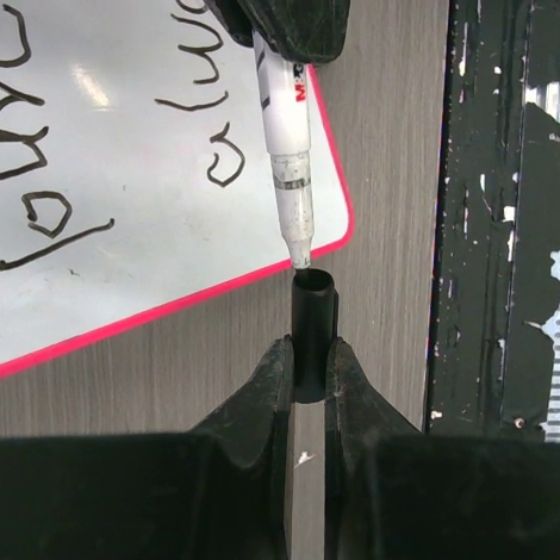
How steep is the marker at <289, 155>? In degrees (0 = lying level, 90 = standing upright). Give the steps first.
Ends: lower <301, 269>; upper <276, 30>
Axis, upper to lower (right, down, forward): (0.11, 0.85, 0.51)
Up: (-0.03, 0.08, -1.00)
Result: 27°
